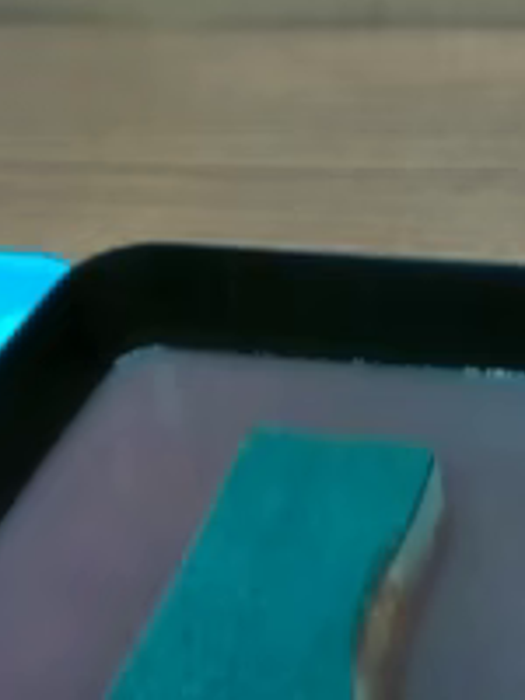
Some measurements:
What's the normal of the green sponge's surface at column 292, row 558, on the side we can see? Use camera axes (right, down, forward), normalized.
[-0.14, -0.79, -0.59]
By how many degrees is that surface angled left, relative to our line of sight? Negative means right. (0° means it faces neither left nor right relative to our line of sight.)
10
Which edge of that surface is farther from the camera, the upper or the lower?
the upper edge
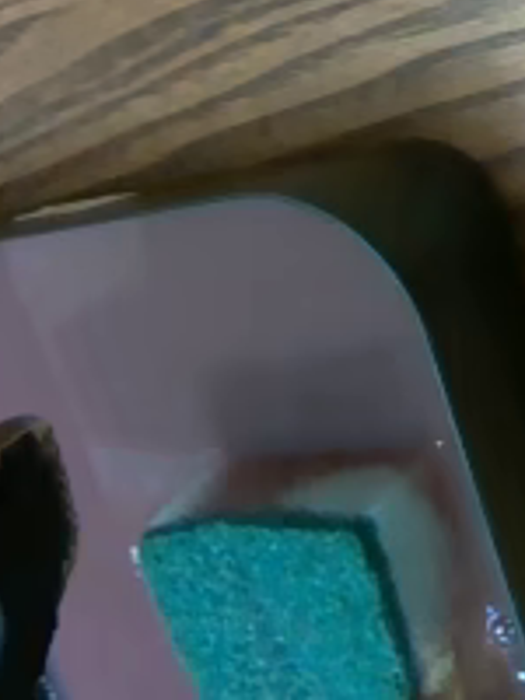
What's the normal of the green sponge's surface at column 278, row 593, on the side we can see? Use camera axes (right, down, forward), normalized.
[-0.57, 0.45, -0.69]
